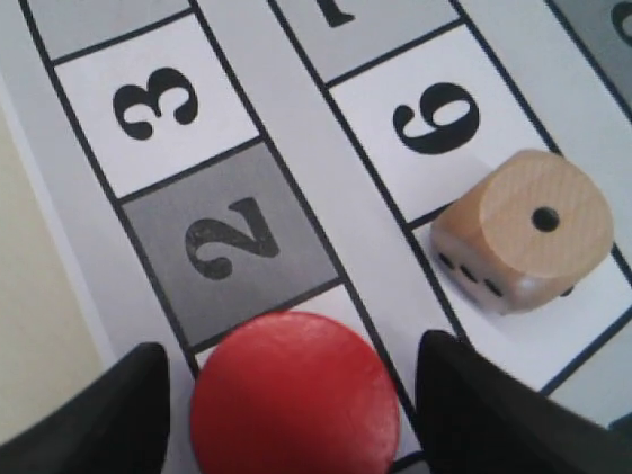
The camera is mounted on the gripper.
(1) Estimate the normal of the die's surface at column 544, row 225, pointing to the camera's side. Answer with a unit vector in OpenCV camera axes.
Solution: x=0.02, y=-0.20, z=-0.98
